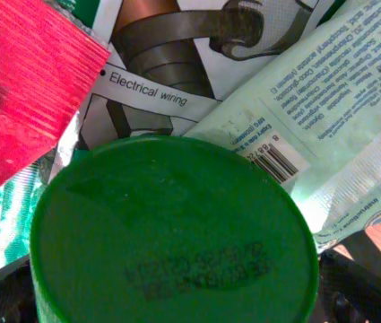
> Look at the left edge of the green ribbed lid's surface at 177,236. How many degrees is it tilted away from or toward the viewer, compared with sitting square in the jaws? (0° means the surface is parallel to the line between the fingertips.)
9° toward
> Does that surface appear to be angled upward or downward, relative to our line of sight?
Up
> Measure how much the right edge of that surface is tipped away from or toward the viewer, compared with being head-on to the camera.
10° away
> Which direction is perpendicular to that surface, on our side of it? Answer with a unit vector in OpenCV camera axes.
[0.19, -0.60, -0.78]
